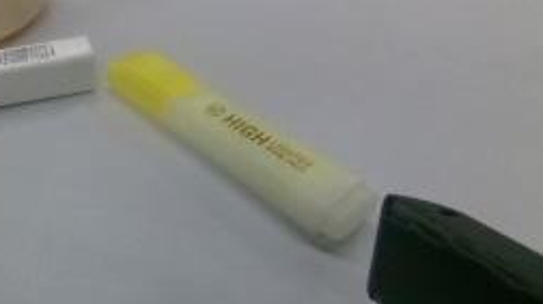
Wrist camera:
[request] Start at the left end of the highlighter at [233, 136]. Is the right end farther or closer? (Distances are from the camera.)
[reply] Closer.
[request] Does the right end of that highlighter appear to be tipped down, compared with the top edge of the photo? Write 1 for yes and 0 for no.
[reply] 1
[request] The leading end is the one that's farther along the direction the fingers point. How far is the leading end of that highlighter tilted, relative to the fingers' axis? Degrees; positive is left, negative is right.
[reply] 39
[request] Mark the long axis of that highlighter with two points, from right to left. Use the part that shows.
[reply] [364, 221] and [113, 59]
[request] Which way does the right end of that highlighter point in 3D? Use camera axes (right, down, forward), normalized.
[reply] (0.76, 0.51, -0.41)
